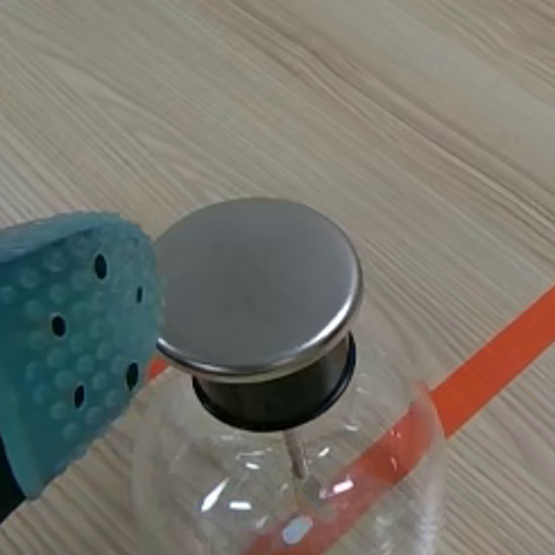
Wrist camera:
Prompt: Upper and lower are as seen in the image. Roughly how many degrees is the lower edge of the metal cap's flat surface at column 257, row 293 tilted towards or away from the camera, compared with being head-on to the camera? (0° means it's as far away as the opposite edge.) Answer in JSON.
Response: {"direction": "towards", "degrees": 35}

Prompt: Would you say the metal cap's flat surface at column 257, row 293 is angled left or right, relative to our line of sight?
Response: Left.

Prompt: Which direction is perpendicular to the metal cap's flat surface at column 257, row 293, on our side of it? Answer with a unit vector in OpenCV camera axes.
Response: x=-0.13, y=-0.58, z=-0.81

